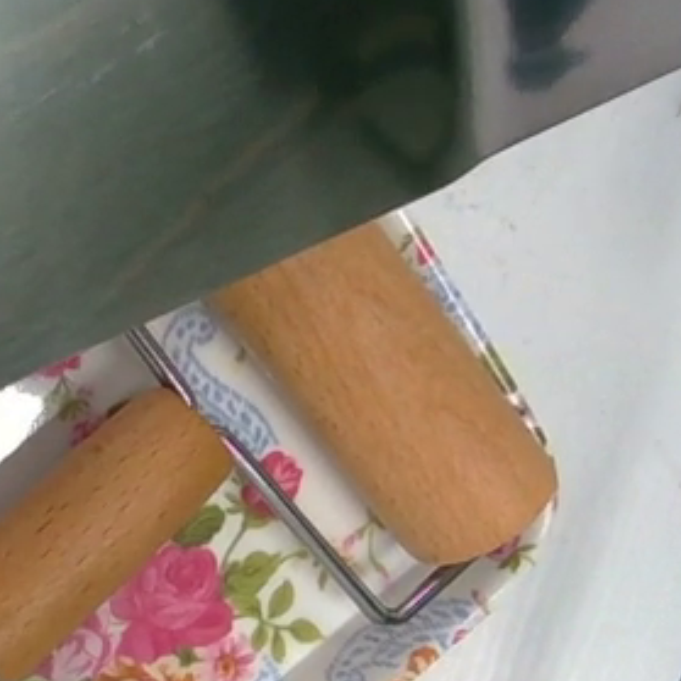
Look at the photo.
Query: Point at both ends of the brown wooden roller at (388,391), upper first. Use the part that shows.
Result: (283,244) and (498,545)
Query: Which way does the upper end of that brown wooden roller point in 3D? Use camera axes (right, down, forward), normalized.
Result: x=-0.54, y=-0.78, z=-0.31
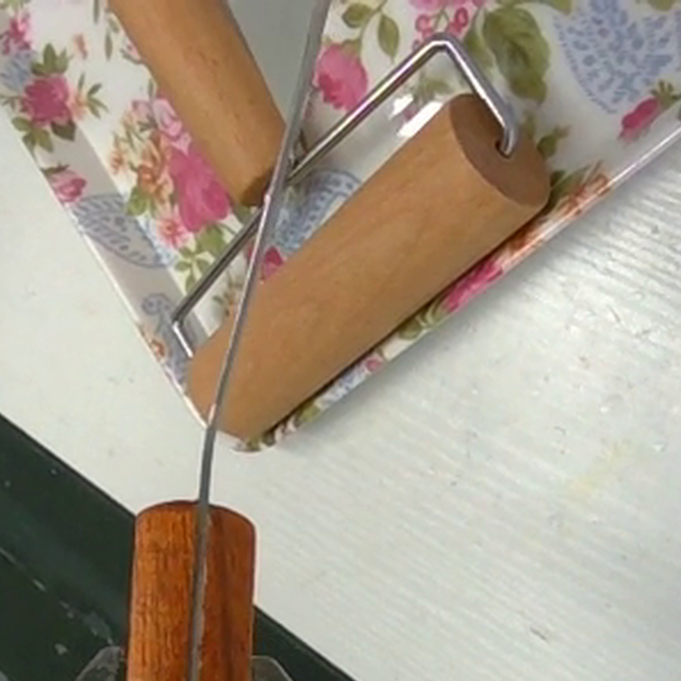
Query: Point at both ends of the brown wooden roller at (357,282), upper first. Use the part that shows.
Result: (510,121) and (220,427)
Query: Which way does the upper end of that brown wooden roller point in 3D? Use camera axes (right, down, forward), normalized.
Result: x=0.57, y=-0.57, z=-0.59
